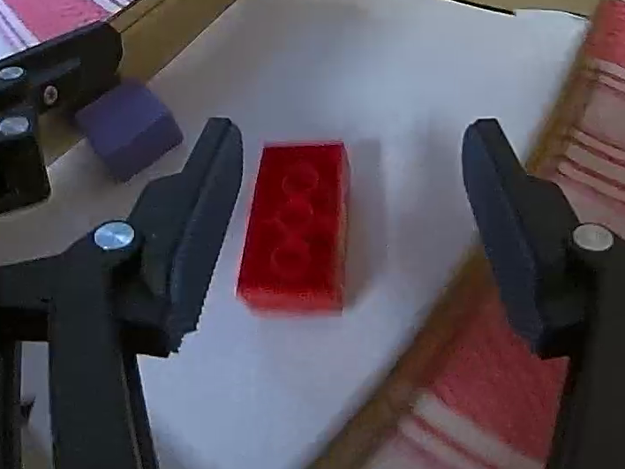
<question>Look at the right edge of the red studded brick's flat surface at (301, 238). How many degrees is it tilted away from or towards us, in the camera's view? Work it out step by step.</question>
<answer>Normal (right, down, forward): (-0.19, -0.50, -0.84)
Result: 14 degrees towards</answer>
